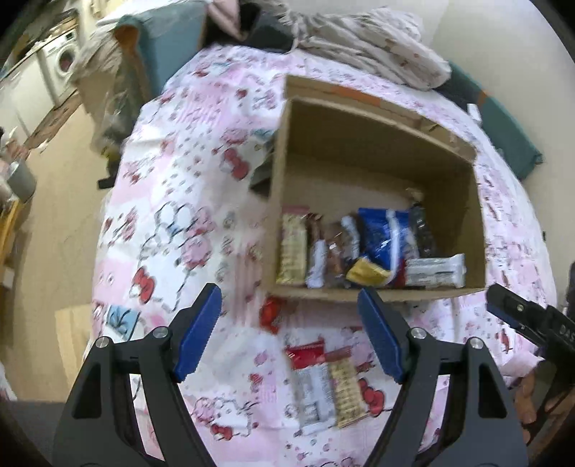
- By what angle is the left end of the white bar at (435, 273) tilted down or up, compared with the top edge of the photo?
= 0°
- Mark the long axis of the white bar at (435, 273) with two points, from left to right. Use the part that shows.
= (404, 272) and (466, 272)
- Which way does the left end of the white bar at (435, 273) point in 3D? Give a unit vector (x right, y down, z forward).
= (-0.83, 0.02, 0.56)
